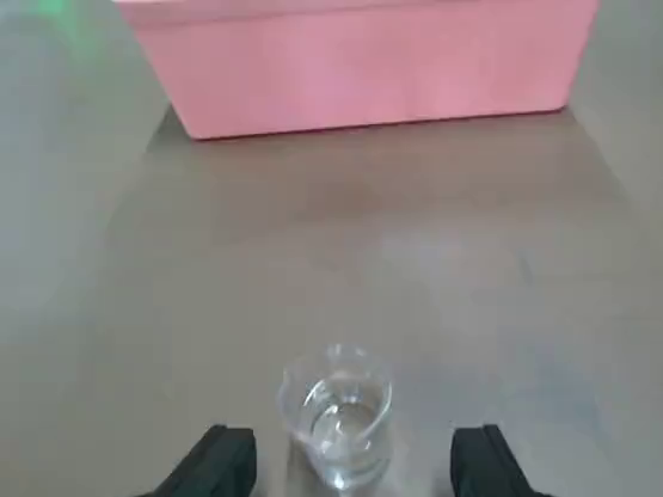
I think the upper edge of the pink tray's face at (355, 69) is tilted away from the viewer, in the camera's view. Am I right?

no

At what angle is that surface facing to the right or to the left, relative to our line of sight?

0 degrees

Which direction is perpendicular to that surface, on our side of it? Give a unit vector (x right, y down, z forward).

x=-0.02, y=0.75, z=-0.66

